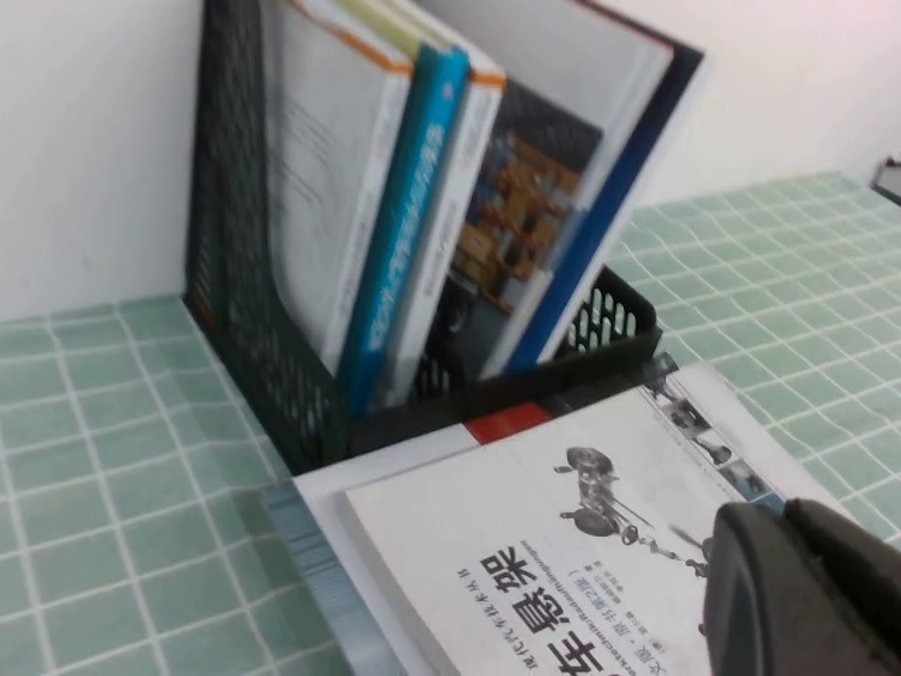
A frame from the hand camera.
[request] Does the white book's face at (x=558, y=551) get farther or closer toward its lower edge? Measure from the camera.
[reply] Closer
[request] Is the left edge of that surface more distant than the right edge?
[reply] No
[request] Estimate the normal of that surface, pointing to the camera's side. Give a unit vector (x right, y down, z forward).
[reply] [0.17, -0.78, -0.60]
